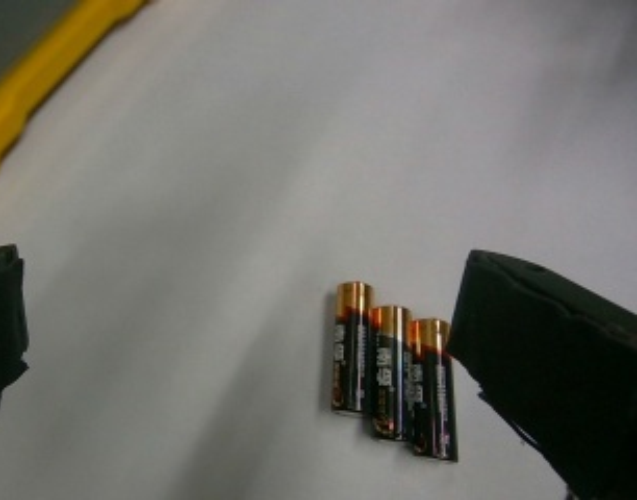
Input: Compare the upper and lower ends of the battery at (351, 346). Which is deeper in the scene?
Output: The upper end.
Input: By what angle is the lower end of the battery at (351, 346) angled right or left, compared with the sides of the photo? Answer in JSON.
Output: {"direction": "left", "degrees": 3}
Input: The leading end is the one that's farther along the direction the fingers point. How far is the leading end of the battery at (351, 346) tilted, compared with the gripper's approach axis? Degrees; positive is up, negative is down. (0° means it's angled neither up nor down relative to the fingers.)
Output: 51
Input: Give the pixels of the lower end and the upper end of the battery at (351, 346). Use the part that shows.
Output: (347, 415) and (355, 281)
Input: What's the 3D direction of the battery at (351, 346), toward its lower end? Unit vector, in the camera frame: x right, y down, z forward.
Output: [-0.08, 0.92, -0.40]
